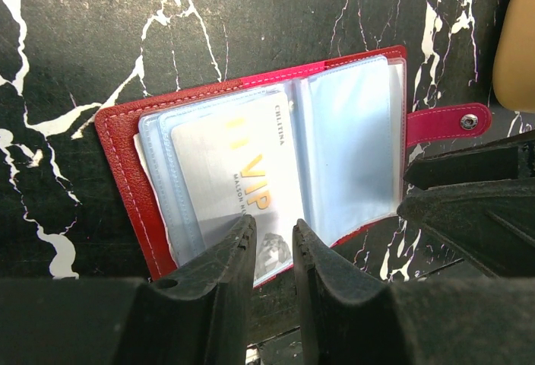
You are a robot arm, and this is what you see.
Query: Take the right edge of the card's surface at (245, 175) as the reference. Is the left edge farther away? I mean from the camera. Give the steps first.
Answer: Normal (right, down, forward): x=0.53, y=0.28, z=-0.80
Result: no
